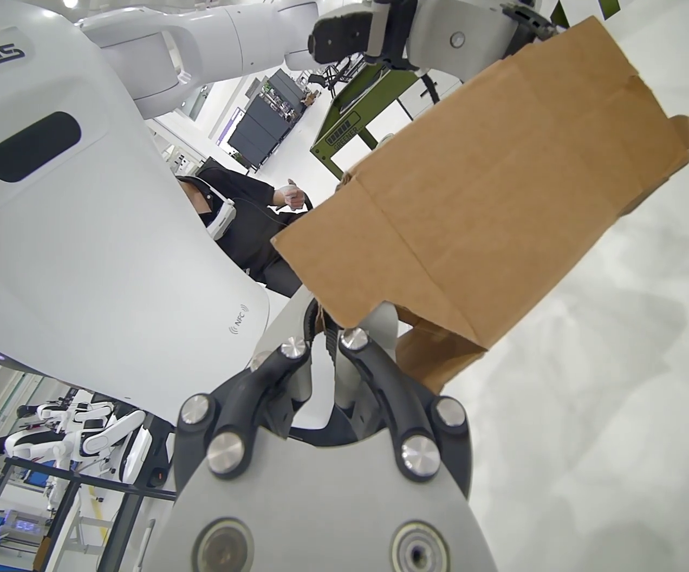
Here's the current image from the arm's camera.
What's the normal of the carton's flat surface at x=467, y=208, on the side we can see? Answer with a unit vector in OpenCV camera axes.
x=0.06, y=0.03, z=-1.00
